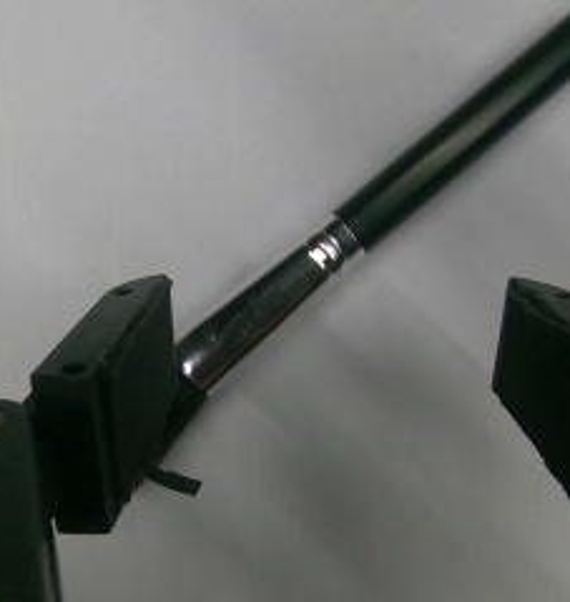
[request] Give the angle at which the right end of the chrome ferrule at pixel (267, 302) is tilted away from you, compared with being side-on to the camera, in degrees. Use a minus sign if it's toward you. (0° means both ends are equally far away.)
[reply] -2
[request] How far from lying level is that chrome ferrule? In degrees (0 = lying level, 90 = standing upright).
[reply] 2°
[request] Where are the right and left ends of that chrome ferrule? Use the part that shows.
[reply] (349, 230) and (184, 374)
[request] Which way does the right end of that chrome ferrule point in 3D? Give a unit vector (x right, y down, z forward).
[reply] x=0.75, y=-0.66, z=-0.01
